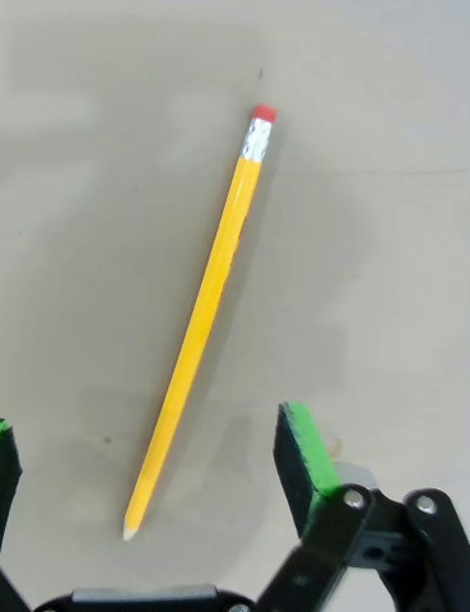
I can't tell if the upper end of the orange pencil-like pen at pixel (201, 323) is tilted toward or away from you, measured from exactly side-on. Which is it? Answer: toward
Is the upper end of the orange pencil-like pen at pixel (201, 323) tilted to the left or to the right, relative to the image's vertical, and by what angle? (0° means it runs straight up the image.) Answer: 18° right
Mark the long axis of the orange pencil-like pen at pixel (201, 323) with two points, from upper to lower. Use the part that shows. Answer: (267, 105) and (125, 538)
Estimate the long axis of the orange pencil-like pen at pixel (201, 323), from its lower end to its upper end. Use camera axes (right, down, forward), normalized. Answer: x=0.31, y=-0.90, z=-0.31
